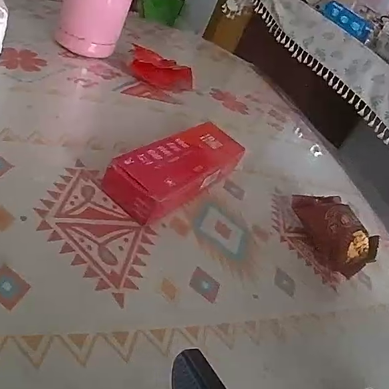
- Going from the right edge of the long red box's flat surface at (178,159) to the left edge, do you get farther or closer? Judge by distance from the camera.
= closer
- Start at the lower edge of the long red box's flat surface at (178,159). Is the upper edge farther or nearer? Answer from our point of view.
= farther
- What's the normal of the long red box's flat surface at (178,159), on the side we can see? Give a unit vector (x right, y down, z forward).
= (0.46, -0.70, -0.54)
